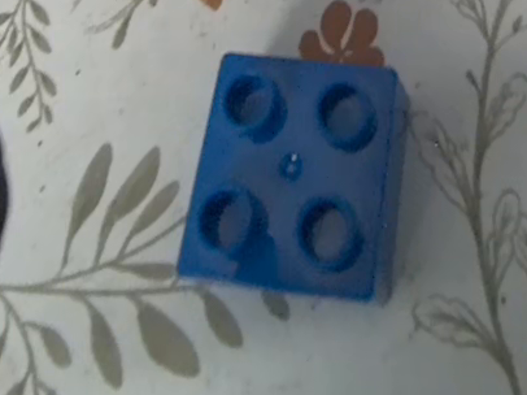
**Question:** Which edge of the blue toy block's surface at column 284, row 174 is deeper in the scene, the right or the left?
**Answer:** left

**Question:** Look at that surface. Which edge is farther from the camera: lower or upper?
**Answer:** upper

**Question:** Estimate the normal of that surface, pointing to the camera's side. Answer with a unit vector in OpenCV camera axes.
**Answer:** [-0.27, -0.12, -0.96]

